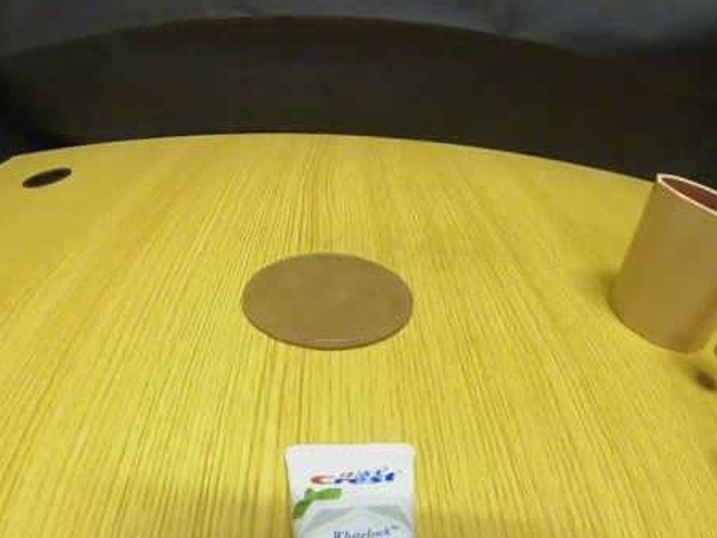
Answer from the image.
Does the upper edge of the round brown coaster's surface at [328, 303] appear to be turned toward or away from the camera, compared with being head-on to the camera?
away
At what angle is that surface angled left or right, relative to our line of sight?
right by 4 deg
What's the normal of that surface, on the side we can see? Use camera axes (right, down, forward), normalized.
(0.08, -0.86, -0.51)
